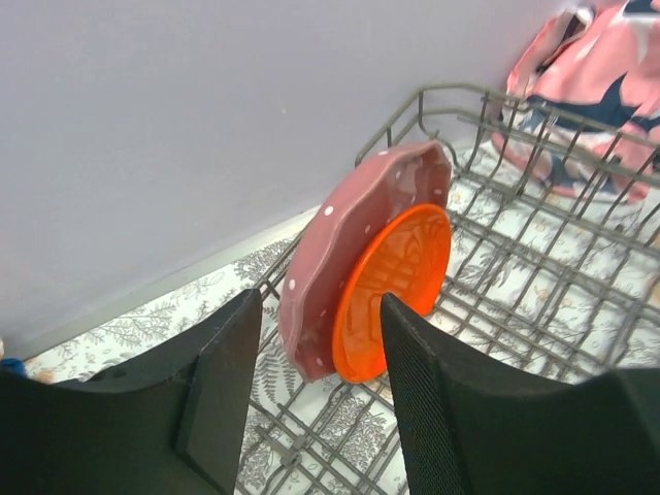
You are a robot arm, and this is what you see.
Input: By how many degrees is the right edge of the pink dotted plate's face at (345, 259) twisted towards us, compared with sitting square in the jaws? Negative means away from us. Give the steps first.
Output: Normal (right, down, forward): x=0.77, y=0.44, z=-0.45
Line between the fingertips: x=1.00, y=0.00, z=0.02
Result: -50
